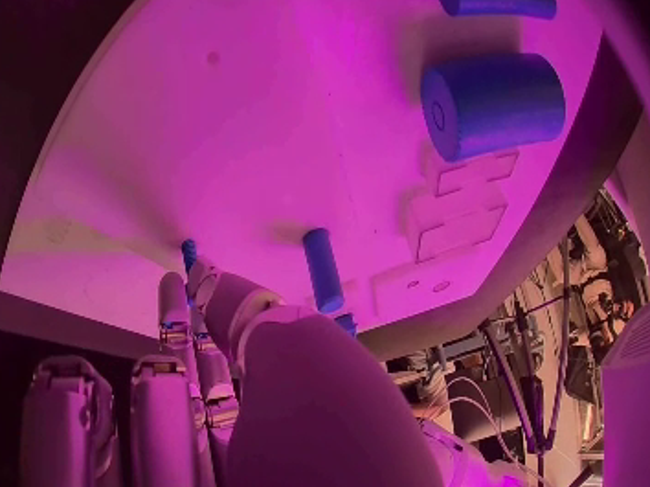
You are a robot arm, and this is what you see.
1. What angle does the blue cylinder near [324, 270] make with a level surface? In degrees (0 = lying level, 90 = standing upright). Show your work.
Ends: upper [313, 229]; lower [333, 312]
Axis, lower to upper (right, down, forward): x=-0.26, y=-0.80, z=0.55
Up: x=0.26, y=0.81, z=-0.52
Result: 88°.
